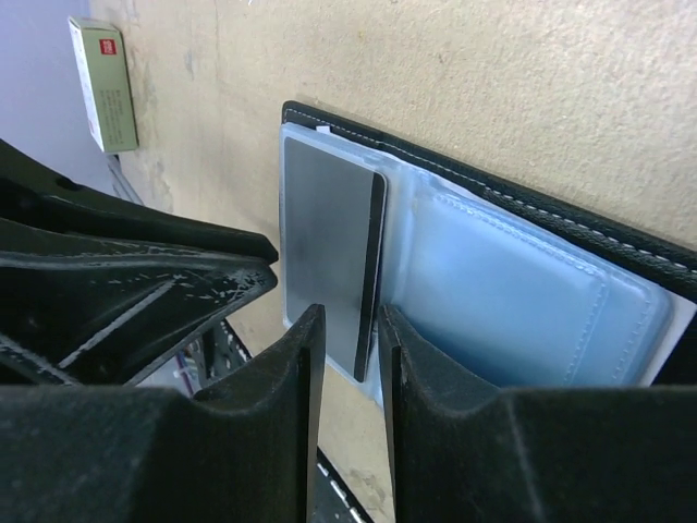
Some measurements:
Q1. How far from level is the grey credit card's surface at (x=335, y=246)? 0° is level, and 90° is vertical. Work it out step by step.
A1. Normal (right, down, forward): [-0.79, 0.24, -0.57]
Up: [-0.81, 0.24, -0.54]
Result: 2 degrees

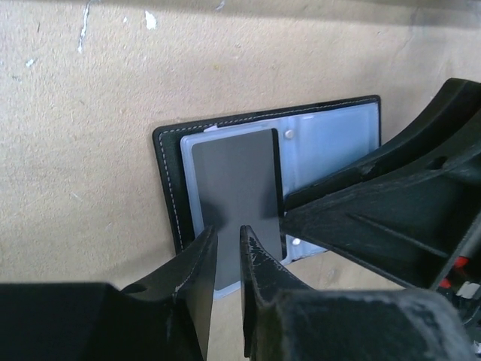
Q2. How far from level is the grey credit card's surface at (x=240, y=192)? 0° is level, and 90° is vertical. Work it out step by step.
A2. Normal (right, down, forward): [0.46, 0.20, -0.86]
Up: [0.44, 0.20, -0.87]
Result: 1 degree

